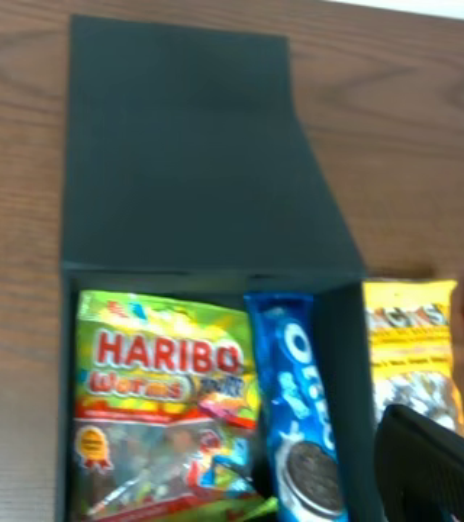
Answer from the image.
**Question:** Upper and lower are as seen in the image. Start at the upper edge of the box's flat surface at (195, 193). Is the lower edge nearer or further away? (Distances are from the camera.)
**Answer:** nearer

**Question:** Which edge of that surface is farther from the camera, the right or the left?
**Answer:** right

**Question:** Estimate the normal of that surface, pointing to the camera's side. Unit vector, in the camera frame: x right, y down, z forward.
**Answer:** x=0.27, y=-0.61, z=-0.74

